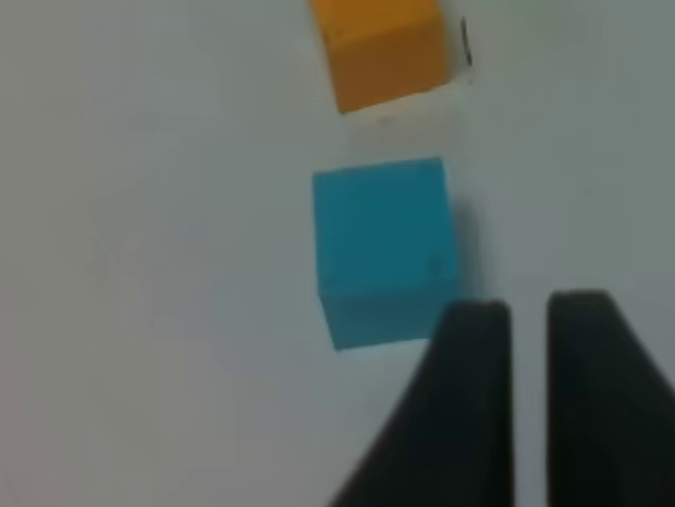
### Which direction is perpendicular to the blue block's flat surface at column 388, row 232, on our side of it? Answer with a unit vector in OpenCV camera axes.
[-0.12, -0.42, -0.90]

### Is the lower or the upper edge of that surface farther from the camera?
the upper edge

